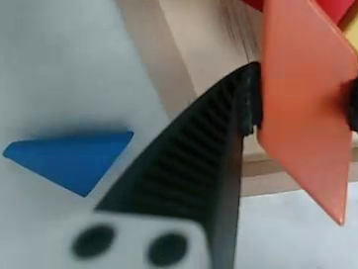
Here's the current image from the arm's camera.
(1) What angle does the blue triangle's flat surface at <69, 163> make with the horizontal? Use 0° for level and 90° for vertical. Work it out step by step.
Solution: Normal (right, down, forward): x=-0.27, y=0.50, z=-0.82
Up: x=-0.27, y=0.64, z=-0.72
Result: 10°
